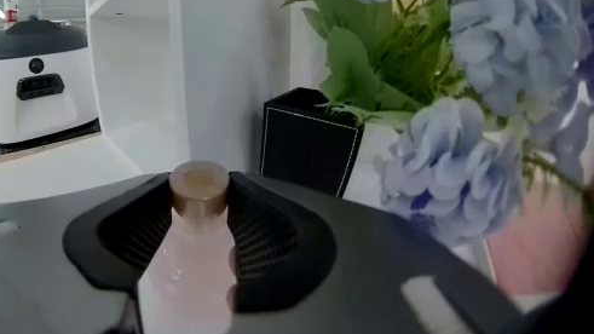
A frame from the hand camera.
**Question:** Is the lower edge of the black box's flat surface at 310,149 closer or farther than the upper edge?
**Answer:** farther

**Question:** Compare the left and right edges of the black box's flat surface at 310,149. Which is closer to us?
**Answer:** the right edge

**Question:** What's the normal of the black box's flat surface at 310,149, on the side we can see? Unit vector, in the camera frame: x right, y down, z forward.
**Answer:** [-0.38, 0.48, -0.79]

